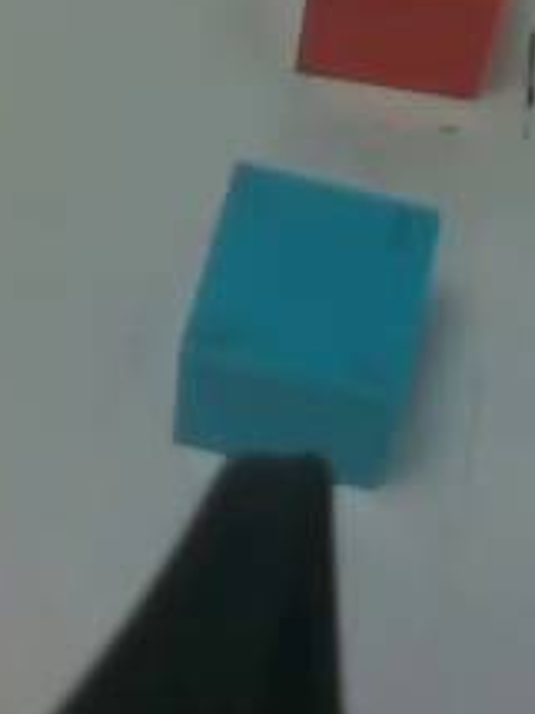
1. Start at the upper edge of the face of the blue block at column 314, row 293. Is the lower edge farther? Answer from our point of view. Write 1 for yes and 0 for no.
0
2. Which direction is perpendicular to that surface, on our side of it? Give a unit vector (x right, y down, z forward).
[0.05, -0.44, -0.90]
